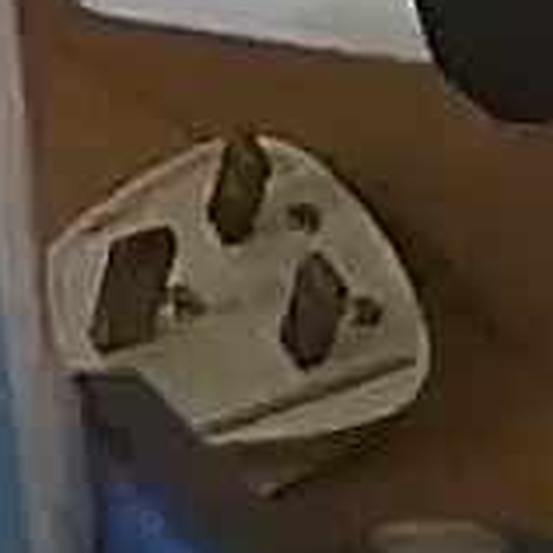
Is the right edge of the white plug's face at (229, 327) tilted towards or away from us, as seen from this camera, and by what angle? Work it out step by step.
Normal (right, down, forward): [0.20, -0.44, -0.87]
Result: 12° away from us
